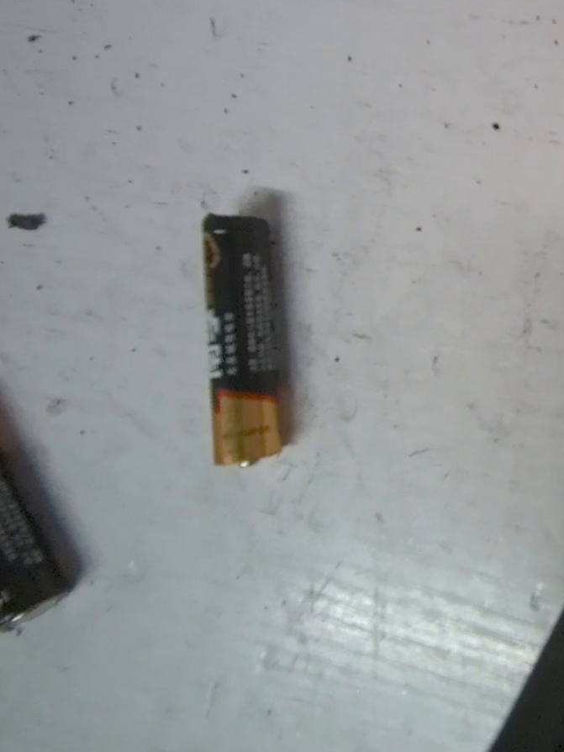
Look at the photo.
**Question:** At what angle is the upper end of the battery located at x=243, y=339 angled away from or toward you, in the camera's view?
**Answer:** 0°

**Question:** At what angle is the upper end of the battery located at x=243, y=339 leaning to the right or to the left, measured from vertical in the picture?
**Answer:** 2° left

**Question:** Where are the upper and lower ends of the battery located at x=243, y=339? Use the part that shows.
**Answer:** x=238, y=215 and x=248, y=465

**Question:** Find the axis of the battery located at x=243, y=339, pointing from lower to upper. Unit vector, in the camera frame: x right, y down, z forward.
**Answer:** (-0.08, -1.00, -0.05)

